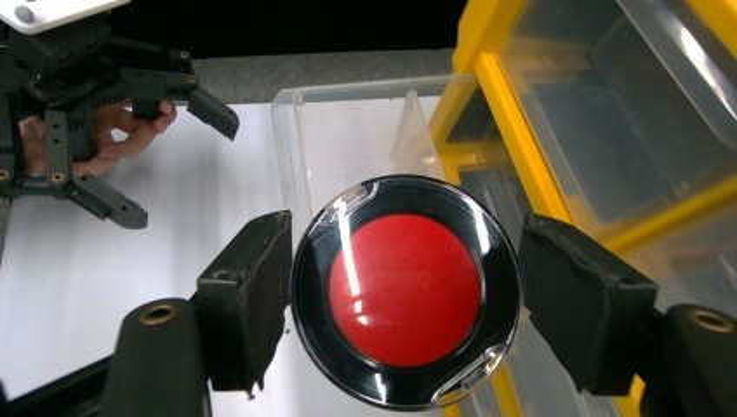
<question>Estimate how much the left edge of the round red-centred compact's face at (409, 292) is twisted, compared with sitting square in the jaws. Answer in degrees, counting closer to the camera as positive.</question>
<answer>-3</answer>
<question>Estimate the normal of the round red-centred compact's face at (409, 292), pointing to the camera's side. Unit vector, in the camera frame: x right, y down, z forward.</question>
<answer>(-0.04, -0.28, -0.96)</answer>
